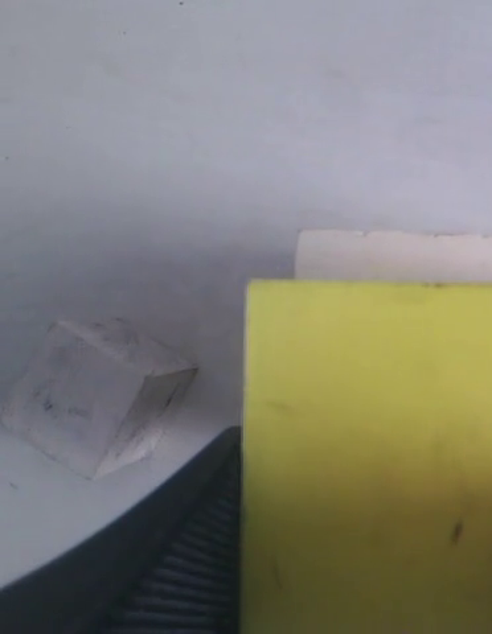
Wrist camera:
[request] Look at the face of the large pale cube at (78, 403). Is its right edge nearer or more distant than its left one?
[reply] Nearer
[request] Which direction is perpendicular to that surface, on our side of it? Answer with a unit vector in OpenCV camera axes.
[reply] [-0.37, 0.01, -0.93]
